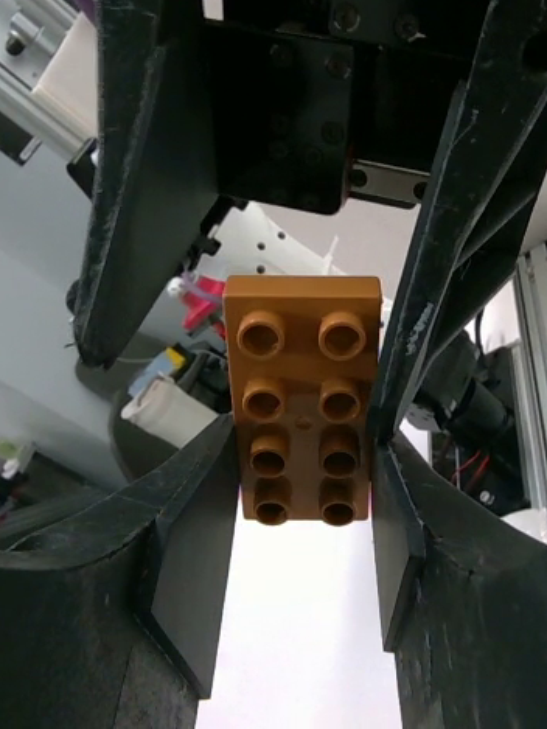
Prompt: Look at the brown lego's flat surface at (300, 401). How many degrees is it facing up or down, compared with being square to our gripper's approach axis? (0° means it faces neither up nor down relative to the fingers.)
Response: Up by 17 deg

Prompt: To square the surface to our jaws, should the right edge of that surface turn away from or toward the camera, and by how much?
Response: Turn it toward the camera by 1 deg

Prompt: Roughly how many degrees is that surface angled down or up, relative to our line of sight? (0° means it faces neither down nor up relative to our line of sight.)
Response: Down by 37 deg

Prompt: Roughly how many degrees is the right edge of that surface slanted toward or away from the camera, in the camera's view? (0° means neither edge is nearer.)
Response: Toward by 2 deg

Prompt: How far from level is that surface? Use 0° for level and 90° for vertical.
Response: 87 deg

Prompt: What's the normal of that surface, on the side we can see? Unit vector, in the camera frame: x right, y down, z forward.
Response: x=-0.07, y=0.56, z=-0.83

